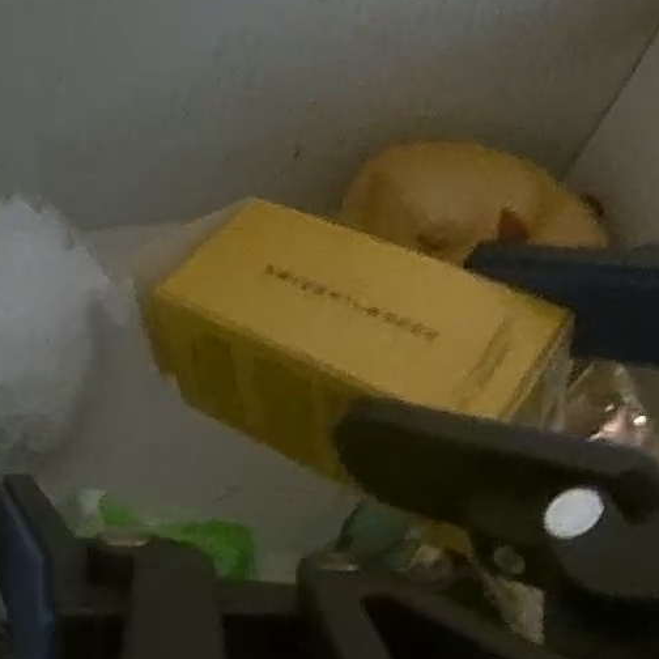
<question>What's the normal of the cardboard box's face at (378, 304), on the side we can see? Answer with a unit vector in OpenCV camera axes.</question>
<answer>[-0.12, -0.66, -0.74]</answer>
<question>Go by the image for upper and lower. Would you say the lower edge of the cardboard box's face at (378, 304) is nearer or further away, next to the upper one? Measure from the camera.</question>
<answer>nearer</answer>
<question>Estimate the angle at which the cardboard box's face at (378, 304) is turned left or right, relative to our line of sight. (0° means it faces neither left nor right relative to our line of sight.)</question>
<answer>left by 7 degrees</answer>
